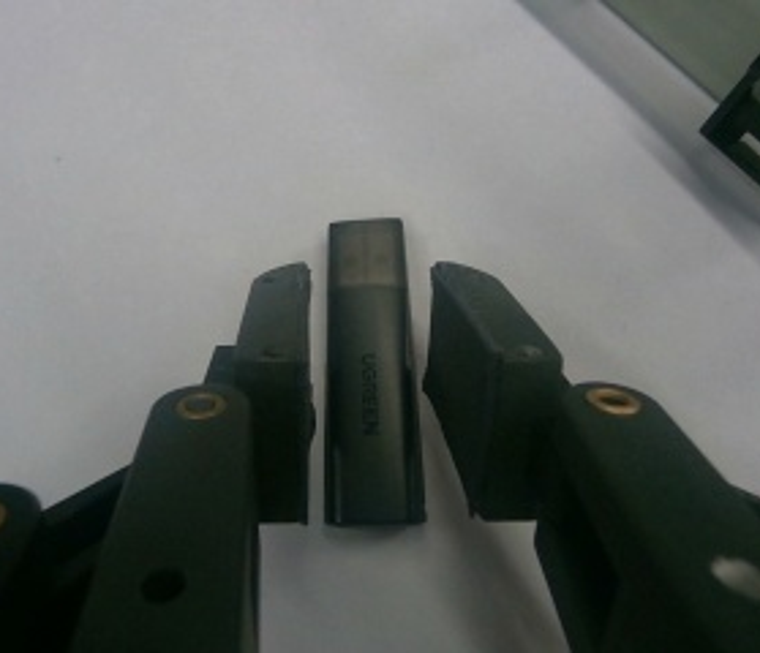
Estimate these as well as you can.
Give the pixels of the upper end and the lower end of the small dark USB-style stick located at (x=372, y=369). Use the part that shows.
(x=370, y=220) and (x=373, y=523)
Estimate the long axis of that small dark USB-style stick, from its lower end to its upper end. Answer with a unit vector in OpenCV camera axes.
x=-0.02, y=-0.95, z=0.32
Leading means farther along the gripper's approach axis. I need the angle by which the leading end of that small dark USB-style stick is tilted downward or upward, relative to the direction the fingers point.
53 degrees upward
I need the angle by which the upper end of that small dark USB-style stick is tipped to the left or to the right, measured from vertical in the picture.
1 degree to the left
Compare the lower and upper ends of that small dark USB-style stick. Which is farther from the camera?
The upper end
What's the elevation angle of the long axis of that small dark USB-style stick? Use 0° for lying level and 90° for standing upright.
2 degrees
